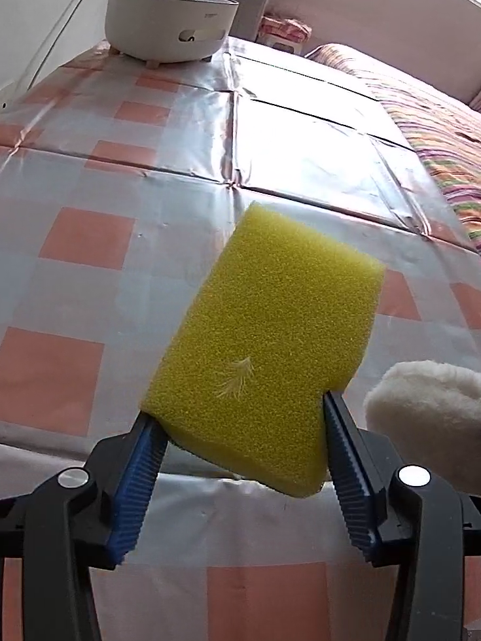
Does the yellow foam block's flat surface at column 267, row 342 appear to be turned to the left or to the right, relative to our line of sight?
to the right
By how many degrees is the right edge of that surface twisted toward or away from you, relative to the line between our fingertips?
11° away from me
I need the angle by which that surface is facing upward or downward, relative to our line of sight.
24° upward
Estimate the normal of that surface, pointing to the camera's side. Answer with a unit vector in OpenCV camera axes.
[0.19, -0.44, -0.88]
